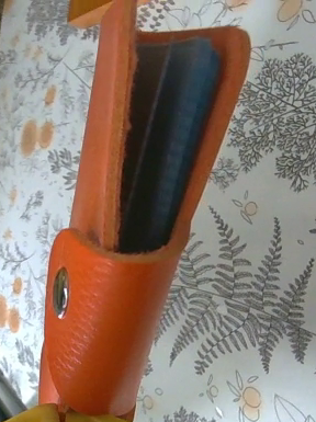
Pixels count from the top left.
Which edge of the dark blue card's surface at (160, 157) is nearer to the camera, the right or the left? right
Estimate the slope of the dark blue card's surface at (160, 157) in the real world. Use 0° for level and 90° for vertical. 30 degrees
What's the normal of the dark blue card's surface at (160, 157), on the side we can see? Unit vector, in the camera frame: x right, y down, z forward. x=-0.29, y=0.01, z=-0.96
